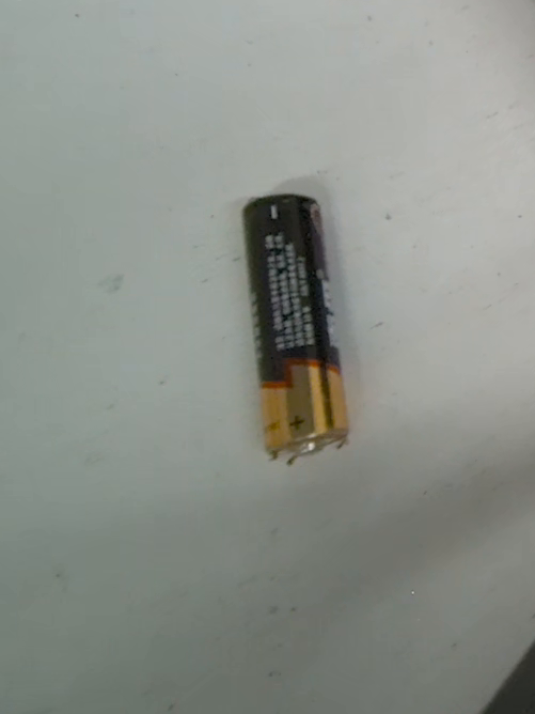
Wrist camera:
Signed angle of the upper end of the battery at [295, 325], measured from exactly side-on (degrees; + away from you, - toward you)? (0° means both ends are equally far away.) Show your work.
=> Ends: upper [280, 194]; lower [310, 458]
Axis, lower to upper (right, down, forward): (-0.13, -0.97, 0.22)
Result: 14
